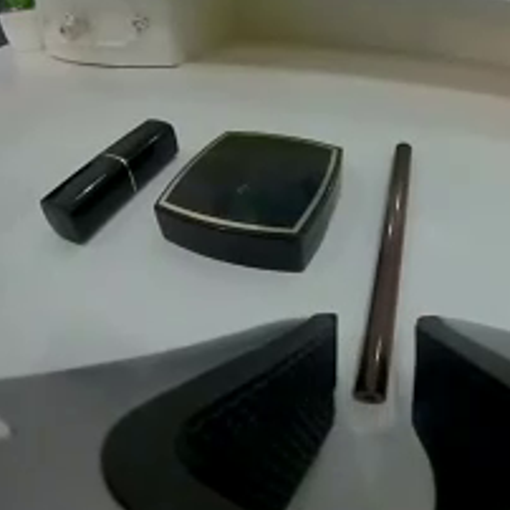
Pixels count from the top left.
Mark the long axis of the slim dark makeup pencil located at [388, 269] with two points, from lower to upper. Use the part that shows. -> [369, 402] and [405, 144]
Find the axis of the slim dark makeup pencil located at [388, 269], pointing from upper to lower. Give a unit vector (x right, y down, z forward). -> x=-0.35, y=0.75, z=-0.56
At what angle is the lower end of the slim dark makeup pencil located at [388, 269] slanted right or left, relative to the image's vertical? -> Left by 8 degrees.
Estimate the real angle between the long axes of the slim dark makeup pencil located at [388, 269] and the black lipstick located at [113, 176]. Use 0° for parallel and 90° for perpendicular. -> 6 degrees.
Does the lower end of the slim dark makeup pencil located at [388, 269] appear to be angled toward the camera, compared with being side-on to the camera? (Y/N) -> Y
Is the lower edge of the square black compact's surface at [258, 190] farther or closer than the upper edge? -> Closer.
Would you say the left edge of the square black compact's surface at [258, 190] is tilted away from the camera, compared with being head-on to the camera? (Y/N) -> Y
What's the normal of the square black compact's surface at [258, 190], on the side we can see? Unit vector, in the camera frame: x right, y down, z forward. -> x=-0.15, y=-0.65, z=-0.75
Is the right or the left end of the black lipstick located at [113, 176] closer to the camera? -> Left.
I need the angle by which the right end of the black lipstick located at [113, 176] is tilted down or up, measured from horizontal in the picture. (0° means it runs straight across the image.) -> Up by 40 degrees.
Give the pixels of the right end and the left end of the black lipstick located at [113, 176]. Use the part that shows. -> [173, 128] and [52, 229]
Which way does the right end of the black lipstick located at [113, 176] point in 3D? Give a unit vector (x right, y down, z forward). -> x=0.45, y=-0.71, z=0.54
